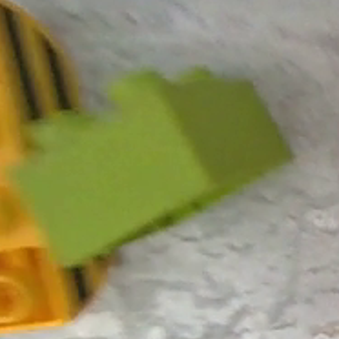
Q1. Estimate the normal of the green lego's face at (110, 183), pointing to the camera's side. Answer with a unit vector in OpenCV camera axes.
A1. x=-0.53, y=0.16, z=-0.83

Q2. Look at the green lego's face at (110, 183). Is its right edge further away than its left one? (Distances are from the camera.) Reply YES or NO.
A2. NO

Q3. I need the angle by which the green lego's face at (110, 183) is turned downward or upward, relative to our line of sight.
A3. 13° down

